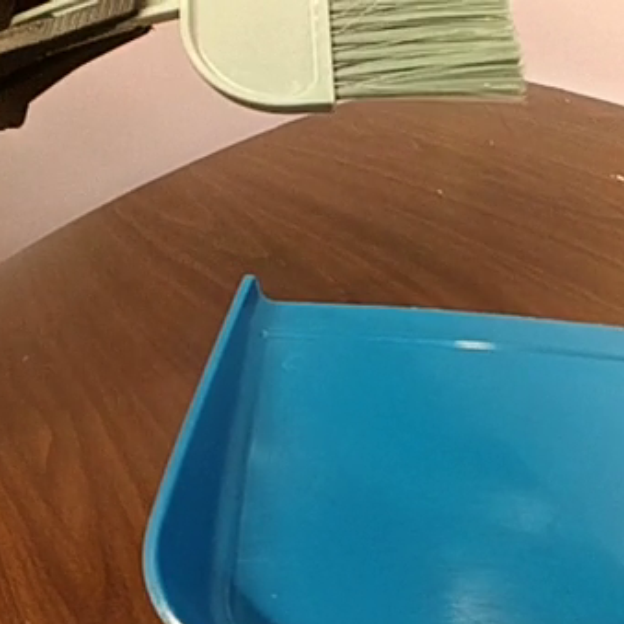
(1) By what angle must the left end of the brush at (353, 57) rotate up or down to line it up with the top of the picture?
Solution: Turn it up by 1 degree.
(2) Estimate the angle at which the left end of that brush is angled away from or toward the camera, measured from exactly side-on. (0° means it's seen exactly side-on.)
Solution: Away by 5 degrees.
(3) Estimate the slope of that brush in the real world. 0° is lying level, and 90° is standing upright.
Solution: 7 degrees.
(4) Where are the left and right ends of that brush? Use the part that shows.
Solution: (180, 68) and (526, 64)
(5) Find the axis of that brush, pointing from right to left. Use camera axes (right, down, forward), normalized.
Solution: (-0.99, 0.00, 0.14)
